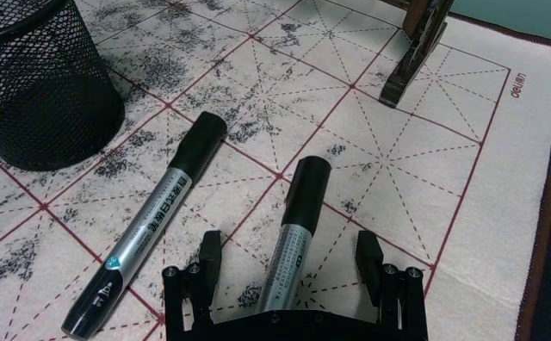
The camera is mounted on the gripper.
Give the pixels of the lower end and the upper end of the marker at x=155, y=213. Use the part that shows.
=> x=72, y=337 and x=219, y=117
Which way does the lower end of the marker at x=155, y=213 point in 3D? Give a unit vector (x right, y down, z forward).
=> [-0.38, 0.79, -0.49]
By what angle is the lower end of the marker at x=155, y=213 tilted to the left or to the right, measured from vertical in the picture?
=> Left by 34 deg.
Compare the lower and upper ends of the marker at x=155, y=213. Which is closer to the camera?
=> Lower.
